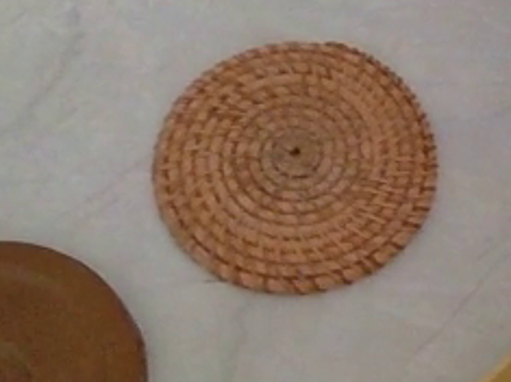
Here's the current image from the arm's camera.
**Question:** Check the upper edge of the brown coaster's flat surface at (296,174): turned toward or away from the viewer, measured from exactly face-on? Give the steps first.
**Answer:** Normal (right, down, forward): (-0.12, -0.43, -0.90)
Result: Away.

